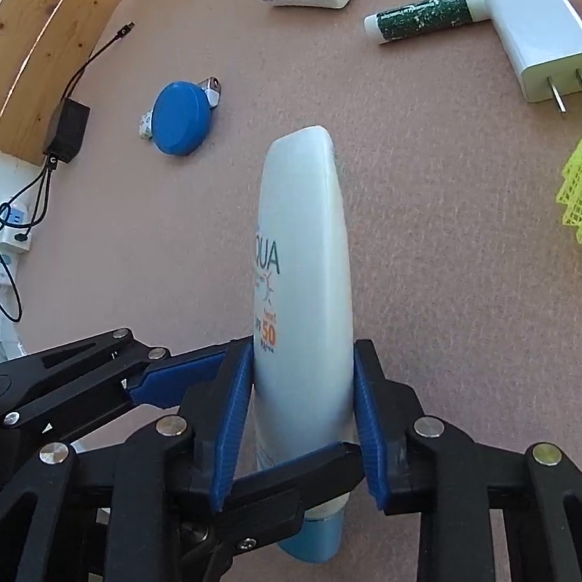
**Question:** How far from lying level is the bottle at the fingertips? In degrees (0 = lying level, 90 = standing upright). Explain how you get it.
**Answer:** Ends: lower [301, 469]; upper [301, 126]
Axis, upper to lower (right, down, forward): x=0.00, y=1.00, z=0.03
Up: x=-0.59, y=-0.14, z=-0.80
Result: 10 degrees

